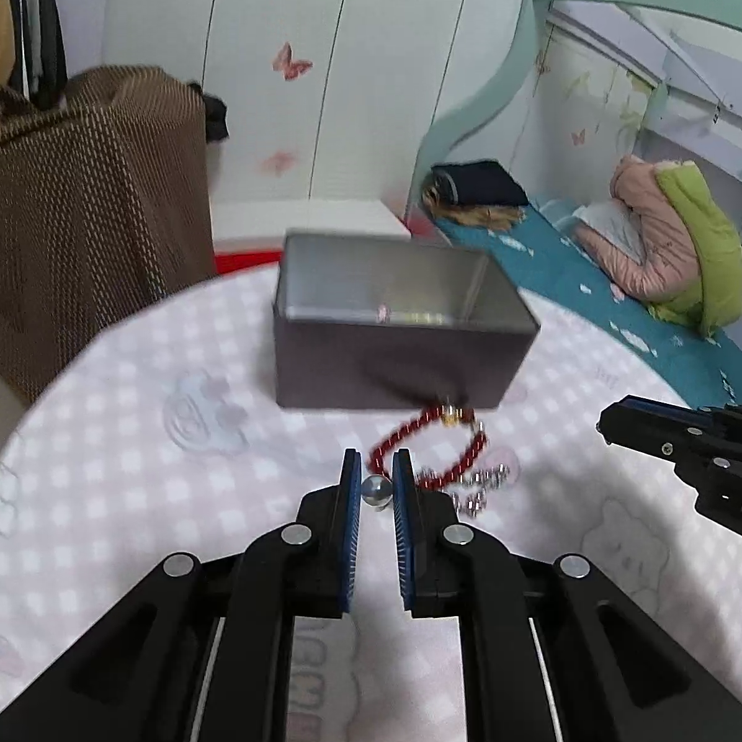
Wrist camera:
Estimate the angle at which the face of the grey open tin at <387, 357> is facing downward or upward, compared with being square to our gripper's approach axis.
30° downward

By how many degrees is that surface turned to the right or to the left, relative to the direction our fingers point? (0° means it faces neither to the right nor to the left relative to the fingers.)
7° to the right

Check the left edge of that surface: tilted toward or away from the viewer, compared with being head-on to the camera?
toward the viewer

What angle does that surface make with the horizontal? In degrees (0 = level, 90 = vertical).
89°

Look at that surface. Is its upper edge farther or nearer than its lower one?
nearer

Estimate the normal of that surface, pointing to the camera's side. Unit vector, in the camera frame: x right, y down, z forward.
x=0.11, y=0.72, z=-0.69

